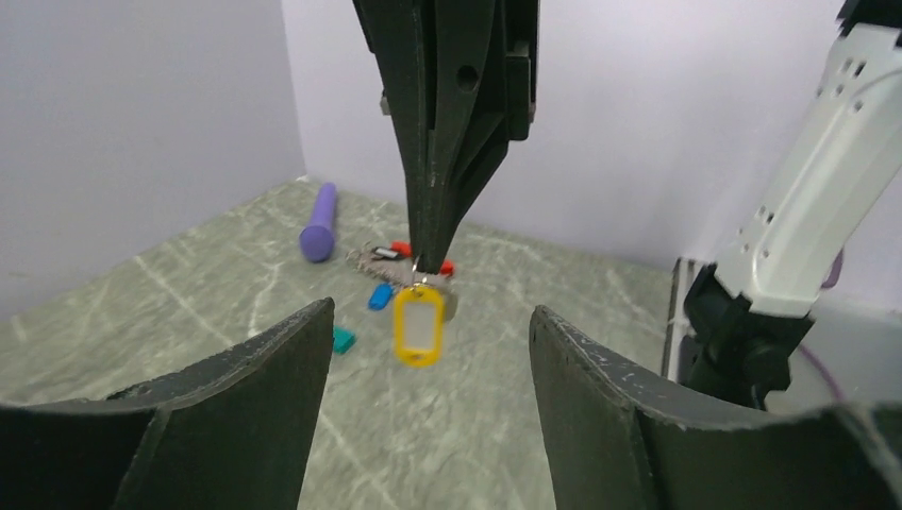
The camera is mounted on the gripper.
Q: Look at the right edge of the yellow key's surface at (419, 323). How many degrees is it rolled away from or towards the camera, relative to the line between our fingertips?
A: 14° towards
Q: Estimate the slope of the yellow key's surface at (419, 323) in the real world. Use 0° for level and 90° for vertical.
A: 73°
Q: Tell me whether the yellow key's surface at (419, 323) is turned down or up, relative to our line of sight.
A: down
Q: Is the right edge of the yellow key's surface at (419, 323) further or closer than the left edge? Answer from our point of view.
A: closer
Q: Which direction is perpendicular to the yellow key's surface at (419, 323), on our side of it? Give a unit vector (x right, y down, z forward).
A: (-0.24, 0.24, -0.94)
